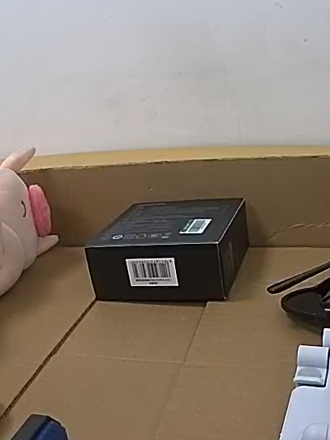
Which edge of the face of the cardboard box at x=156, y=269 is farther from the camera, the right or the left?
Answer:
The left edge
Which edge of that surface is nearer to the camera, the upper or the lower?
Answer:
The upper edge
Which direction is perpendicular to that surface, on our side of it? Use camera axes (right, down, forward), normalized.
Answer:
[-0.30, 0.32, -0.90]
